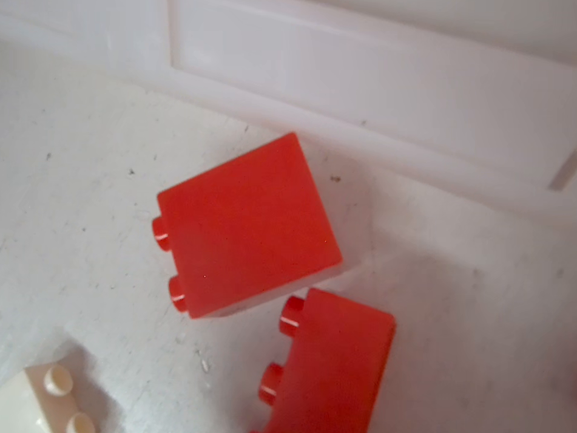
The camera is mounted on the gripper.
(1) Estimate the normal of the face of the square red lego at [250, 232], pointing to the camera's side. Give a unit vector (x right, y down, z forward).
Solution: [-0.14, -0.22, -0.97]
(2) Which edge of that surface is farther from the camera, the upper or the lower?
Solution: the upper edge
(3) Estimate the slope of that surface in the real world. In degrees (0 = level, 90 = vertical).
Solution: 1°
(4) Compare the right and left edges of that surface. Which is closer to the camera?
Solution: the right edge
